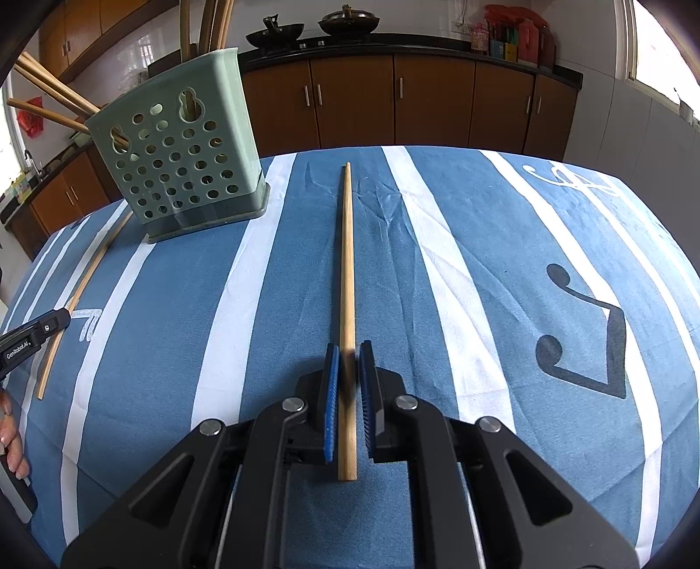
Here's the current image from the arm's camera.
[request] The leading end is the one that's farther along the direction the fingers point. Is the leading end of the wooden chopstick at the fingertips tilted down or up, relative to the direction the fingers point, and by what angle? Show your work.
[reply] Ends: upper 347,163; lower 348,480
Axis, lower to upper (right, down, forward): x=-0.01, y=-0.76, z=0.65
Fingers: x=0.00, y=-0.26, z=0.97
Result: 34° up
